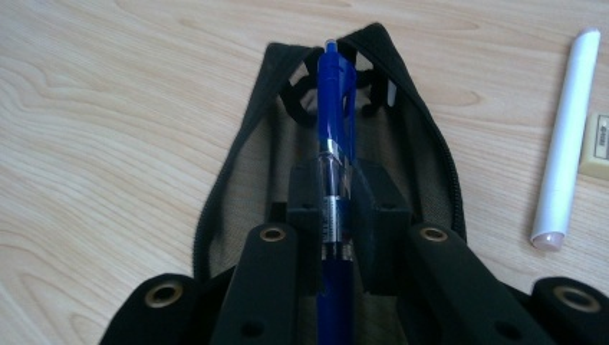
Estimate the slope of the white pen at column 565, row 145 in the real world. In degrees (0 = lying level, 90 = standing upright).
0 degrees
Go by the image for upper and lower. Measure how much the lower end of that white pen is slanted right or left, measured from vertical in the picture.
11 degrees left
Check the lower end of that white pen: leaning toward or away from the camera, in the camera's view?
toward the camera
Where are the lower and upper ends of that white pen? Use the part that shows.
column 545, row 250 and column 590, row 28
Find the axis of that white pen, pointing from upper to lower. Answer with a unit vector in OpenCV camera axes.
x=-0.45, y=0.83, z=-0.34
